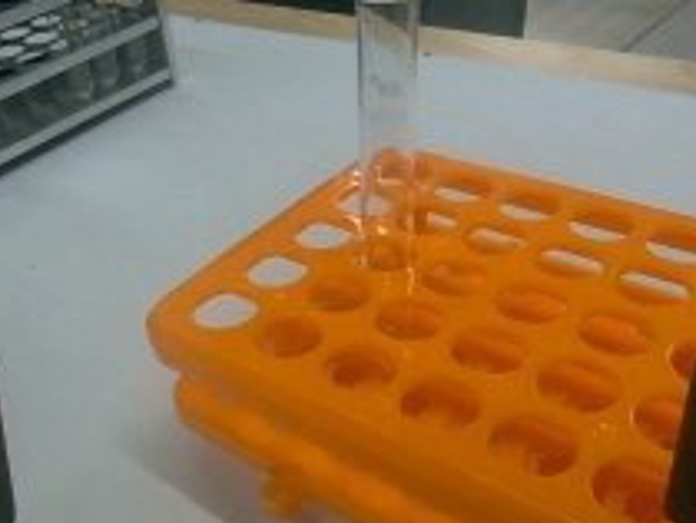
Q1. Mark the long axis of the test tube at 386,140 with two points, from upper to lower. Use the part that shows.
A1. 386,0 and 385,266

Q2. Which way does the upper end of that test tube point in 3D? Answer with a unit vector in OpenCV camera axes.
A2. (-0.04, -0.83, -0.55)

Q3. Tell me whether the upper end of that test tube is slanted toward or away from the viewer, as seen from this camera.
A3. toward

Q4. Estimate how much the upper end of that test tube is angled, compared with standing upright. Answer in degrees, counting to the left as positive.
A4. -1

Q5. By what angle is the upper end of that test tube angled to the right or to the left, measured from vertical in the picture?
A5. 0 degrees

